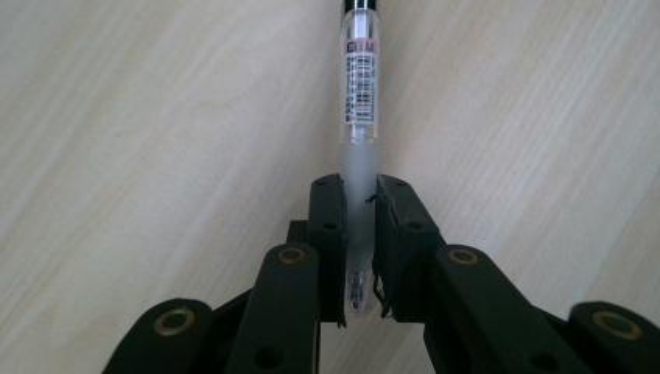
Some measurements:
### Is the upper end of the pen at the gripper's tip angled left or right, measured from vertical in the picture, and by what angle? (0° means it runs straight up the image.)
0°

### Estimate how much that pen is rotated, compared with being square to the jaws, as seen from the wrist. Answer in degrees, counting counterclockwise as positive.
0

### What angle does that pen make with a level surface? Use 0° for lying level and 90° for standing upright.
10°

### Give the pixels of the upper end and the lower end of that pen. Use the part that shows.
360,0 and 360,314

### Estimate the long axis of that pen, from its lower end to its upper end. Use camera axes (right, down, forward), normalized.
x=-0.01, y=-1.00, z=-0.08

